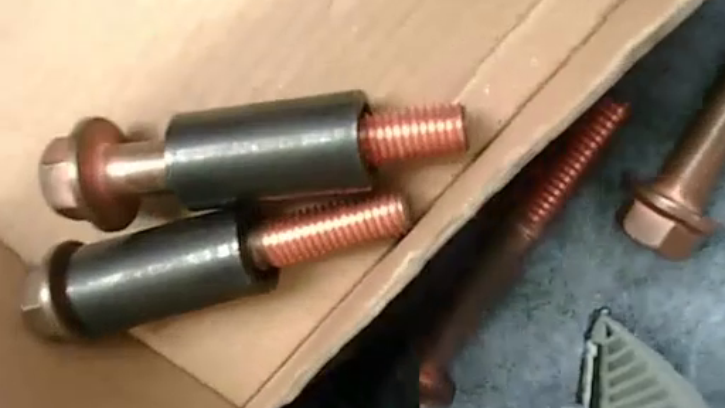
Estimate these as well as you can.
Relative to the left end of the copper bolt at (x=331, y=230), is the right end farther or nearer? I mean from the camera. nearer
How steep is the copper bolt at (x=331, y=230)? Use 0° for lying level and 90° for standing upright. 6°
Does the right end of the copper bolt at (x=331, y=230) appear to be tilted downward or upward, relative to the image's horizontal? up
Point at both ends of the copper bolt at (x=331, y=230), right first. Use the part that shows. (x=409, y=209) and (x=249, y=253)
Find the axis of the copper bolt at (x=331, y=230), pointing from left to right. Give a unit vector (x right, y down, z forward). x=0.95, y=-0.26, z=-0.14
